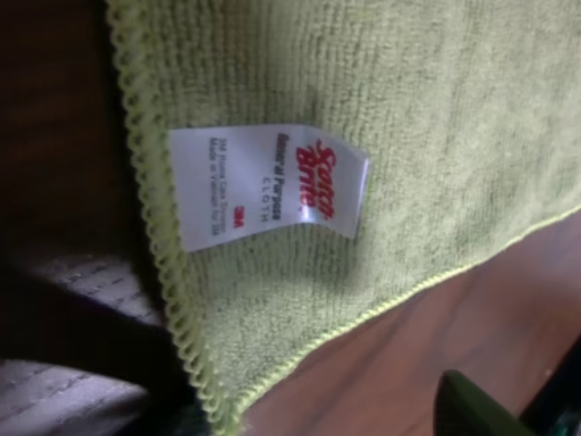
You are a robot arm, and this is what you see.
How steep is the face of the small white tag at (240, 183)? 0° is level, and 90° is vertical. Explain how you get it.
Normal (right, down, forward): x=0.56, y=0.32, z=-0.76
Up: x=0.59, y=0.33, z=-0.73
Result: 2°
